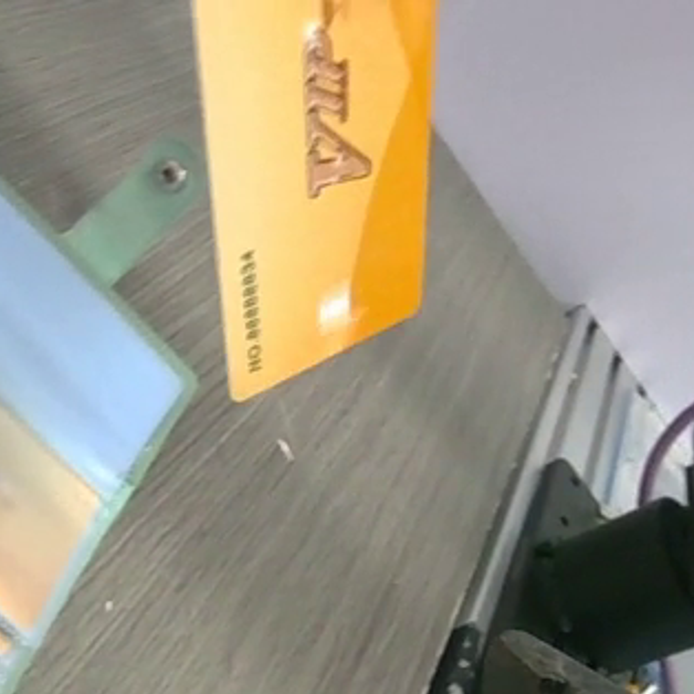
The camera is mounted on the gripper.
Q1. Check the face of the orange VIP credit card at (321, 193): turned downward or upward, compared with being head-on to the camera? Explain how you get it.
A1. Normal (right, down, forward): (0.69, 0.34, -0.64)
Result: Downward.

